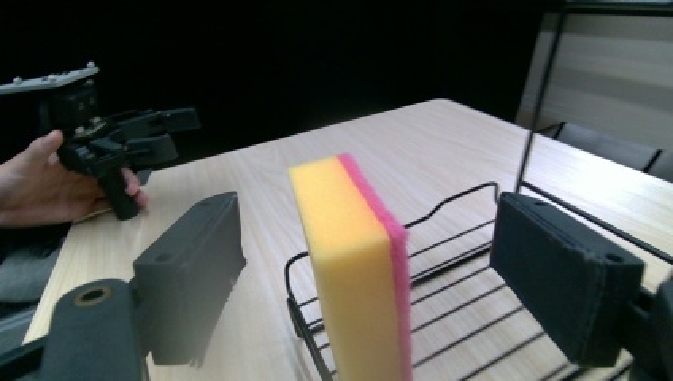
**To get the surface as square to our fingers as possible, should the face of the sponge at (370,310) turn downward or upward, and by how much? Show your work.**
Normal (right, down, forward): (0.21, 0.37, -0.90)
Fingers: (-0.01, -0.31, 0.95)
Result: Turn it 4 degrees up

